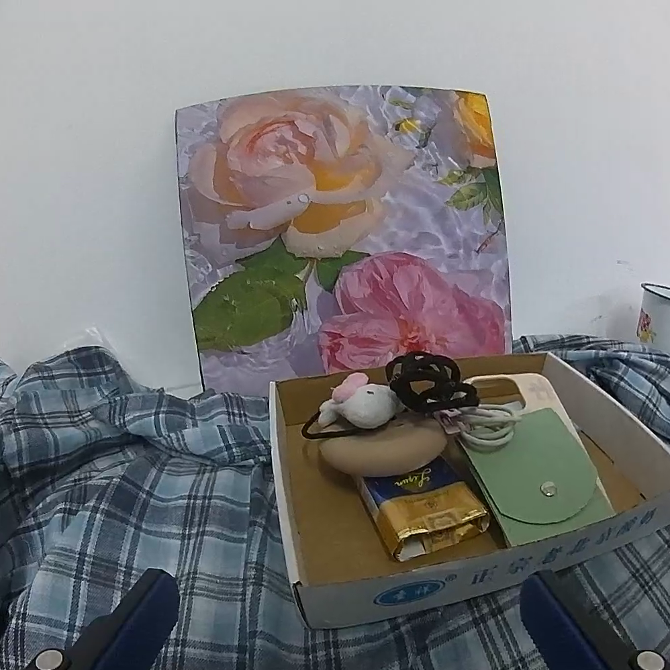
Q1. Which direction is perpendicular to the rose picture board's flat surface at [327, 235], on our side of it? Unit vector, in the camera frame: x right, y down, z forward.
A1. x=0.09, y=0.08, z=-0.99

